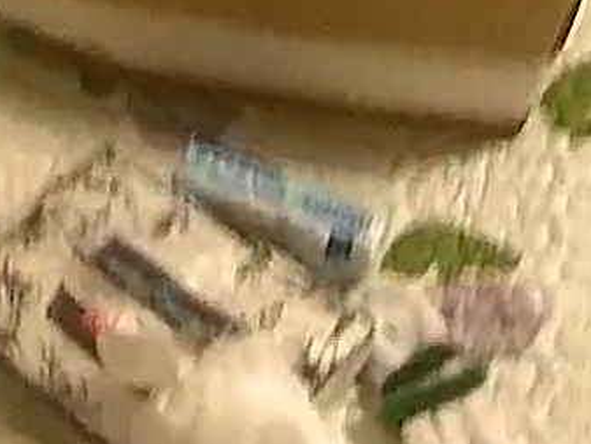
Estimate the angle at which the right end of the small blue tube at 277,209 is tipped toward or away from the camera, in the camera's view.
6° toward the camera
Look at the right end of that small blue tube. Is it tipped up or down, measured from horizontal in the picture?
down
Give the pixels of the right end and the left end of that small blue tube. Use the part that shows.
377,259 and 179,156
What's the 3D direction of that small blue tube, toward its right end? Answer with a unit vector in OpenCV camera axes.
x=0.88, y=0.47, z=-0.08
